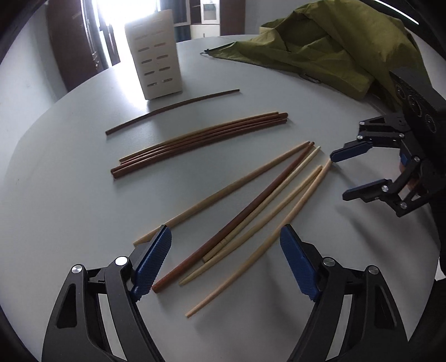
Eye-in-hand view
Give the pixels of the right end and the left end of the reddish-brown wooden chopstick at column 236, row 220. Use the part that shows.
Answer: column 314, row 143 and column 153, row 290
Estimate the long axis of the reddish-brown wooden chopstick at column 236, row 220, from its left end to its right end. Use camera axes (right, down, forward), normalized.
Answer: x=0.73, y=-0.56, z=0.40
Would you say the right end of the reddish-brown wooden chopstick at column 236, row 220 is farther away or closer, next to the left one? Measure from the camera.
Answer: Farther away.
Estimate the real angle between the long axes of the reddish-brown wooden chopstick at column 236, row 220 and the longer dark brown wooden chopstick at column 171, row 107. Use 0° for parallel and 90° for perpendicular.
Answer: 13°.
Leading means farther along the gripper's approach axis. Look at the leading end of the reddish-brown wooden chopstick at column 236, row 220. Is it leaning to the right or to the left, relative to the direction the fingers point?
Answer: Right.
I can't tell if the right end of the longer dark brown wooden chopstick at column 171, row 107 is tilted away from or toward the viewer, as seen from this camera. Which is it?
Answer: Away.
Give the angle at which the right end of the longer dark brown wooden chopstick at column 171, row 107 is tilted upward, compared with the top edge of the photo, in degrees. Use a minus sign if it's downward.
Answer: 18
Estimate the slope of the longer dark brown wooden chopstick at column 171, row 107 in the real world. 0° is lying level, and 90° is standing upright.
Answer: 1°.
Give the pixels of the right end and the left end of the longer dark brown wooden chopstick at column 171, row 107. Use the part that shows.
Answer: column 239, row 90 and column 105, row 133
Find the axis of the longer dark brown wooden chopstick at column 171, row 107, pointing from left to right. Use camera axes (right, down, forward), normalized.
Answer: x=0.86, y=-0.40, z=0.32
